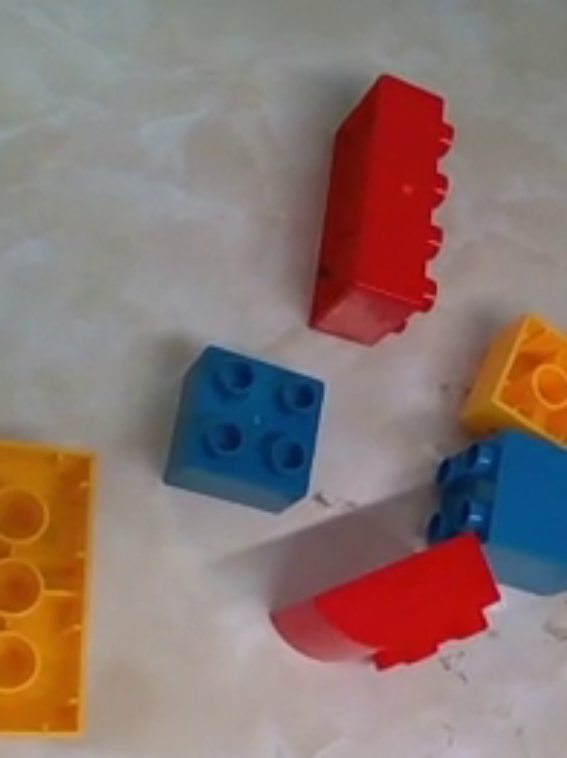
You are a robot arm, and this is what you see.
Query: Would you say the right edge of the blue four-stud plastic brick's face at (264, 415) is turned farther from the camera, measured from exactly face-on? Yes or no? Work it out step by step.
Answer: Normal (right, down, forward): [0.34, -0.30, -0.89]
Result: yes
